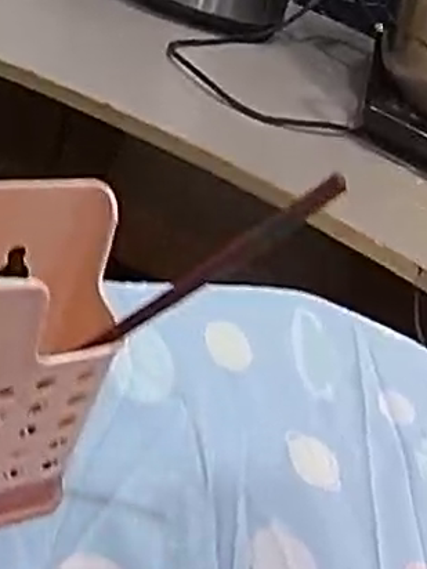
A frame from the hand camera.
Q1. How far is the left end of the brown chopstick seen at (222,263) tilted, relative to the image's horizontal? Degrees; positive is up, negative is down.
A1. -34

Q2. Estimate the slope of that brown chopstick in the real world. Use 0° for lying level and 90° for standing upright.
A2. 56°

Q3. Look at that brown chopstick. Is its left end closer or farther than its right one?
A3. farther

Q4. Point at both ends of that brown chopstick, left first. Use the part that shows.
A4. (97,344) and (343,179)

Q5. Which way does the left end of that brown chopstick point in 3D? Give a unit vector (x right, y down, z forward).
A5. x=-0.81, y=0.50, z=0.31

